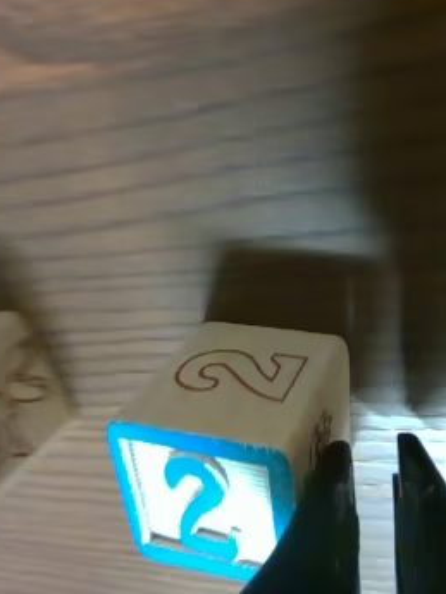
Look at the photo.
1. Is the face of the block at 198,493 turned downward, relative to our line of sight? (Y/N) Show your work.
Normal (right, down, forward): x=-0.44, y=0.39, z=-0.81
Result: Y
